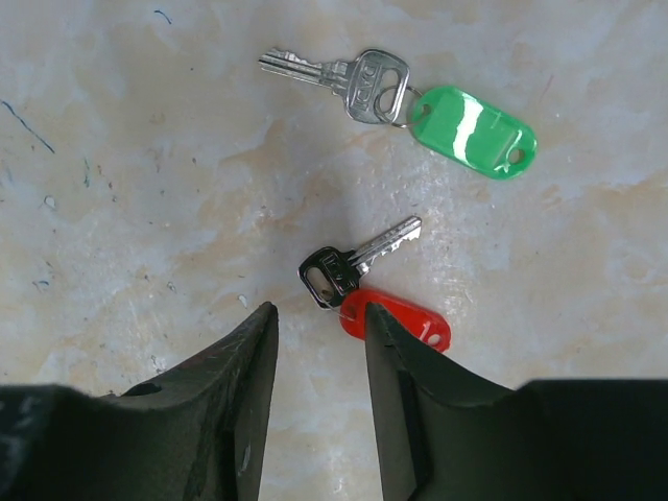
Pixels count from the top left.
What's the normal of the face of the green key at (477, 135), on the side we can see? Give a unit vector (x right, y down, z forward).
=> x=-0.03, y=0.42, z=-0.91
